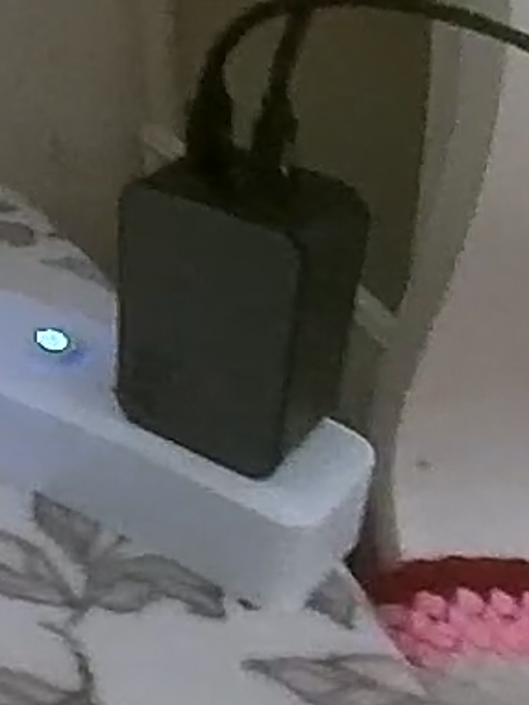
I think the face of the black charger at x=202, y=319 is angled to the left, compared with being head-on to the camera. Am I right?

yes

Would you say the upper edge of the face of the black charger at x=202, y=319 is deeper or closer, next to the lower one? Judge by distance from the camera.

closer

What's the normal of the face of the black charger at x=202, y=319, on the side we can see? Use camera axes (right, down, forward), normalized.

(-0.41, 0.44, -0.80)

